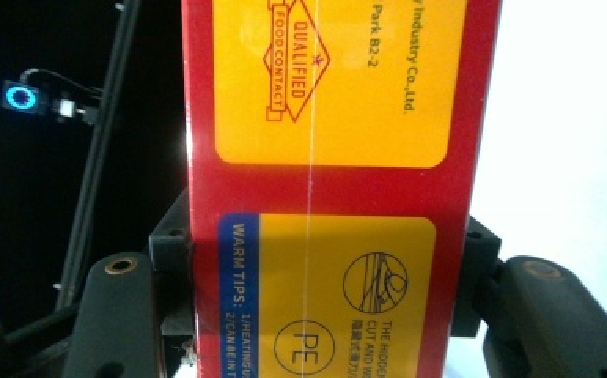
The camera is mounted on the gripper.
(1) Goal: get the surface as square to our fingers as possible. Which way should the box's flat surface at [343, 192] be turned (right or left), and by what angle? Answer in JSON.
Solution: {"turn": "right", "degrees": 2}
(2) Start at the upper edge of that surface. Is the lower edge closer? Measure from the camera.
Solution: No
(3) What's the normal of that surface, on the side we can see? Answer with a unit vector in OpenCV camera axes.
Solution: (0.05, 0.24, -0.97)
